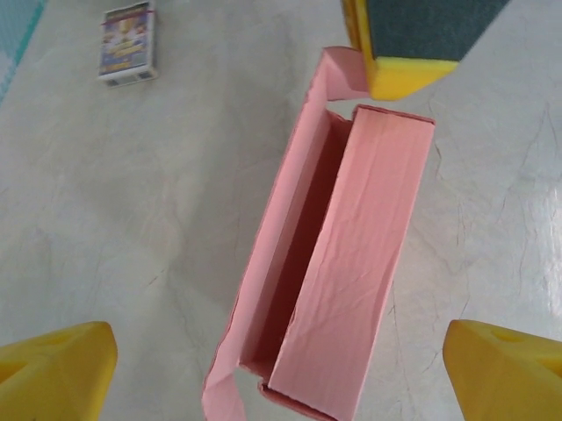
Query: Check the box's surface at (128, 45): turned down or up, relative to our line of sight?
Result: Up.
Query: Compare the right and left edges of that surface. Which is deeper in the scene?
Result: The left edge.
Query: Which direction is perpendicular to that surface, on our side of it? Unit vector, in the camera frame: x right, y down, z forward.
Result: x=-0.19, y=-0.27, z=-0.94
